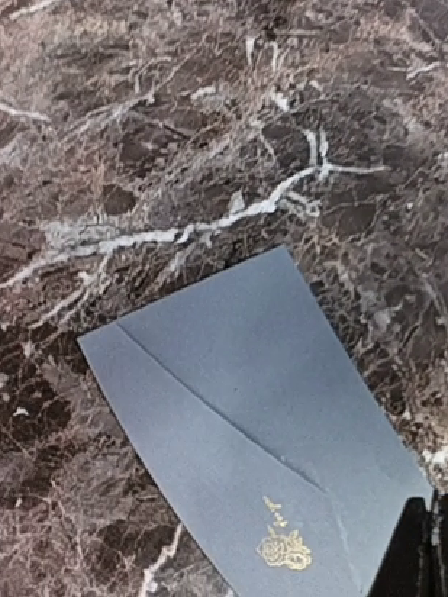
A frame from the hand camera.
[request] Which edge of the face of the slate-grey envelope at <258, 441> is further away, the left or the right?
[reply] the right edge
